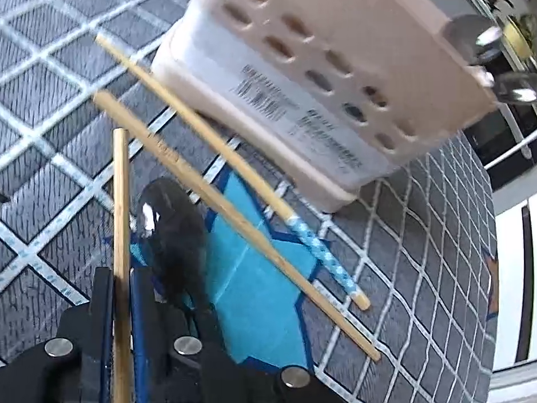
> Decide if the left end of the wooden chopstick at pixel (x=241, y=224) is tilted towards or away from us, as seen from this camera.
towards
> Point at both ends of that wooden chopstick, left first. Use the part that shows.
(x=94, y=93) and (x=376, y=361)
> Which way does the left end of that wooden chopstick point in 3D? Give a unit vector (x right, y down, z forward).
[-0.71, -0.67, -0.23]
